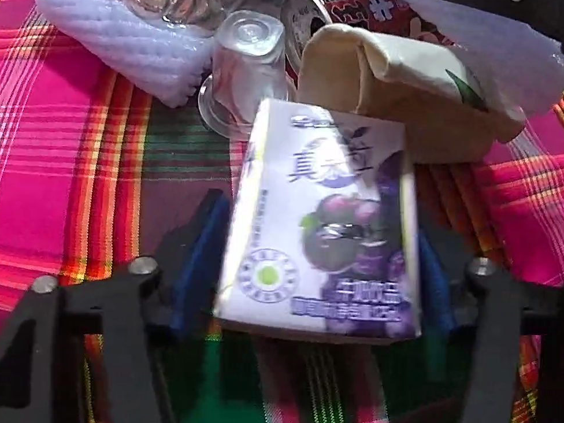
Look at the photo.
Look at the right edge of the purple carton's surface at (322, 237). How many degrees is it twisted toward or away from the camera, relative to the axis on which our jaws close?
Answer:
5 degrees away from the camera
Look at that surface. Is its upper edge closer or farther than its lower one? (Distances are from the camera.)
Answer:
farther
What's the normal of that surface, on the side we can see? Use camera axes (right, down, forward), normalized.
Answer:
x=0.04, y=-0.39, z=-0.92
